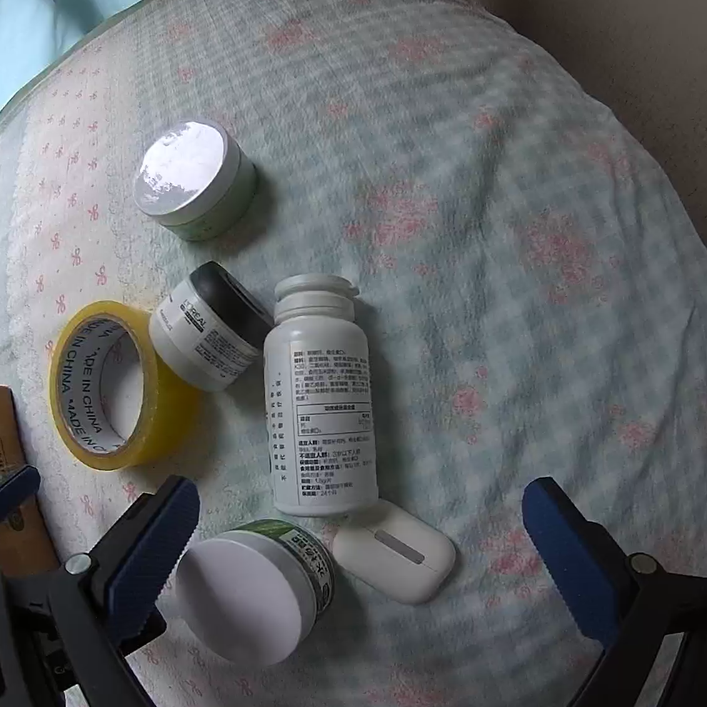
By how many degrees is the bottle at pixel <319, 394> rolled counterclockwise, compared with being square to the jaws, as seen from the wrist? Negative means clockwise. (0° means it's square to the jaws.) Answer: 4
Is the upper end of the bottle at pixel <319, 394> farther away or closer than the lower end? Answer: Farther away
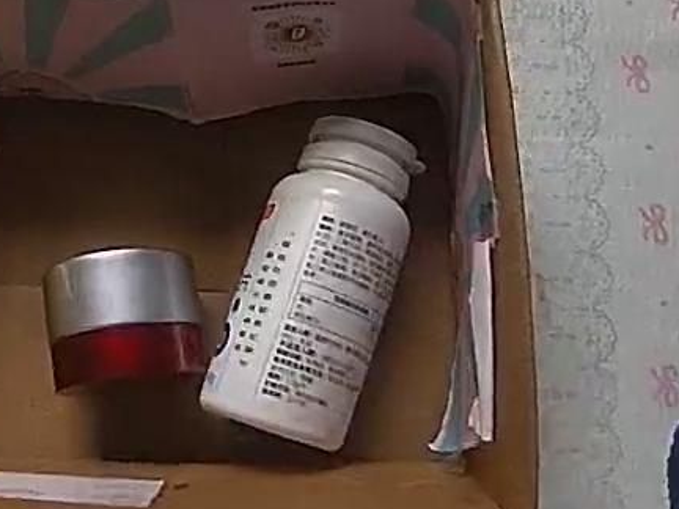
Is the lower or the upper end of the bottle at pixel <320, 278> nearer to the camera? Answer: The lower end
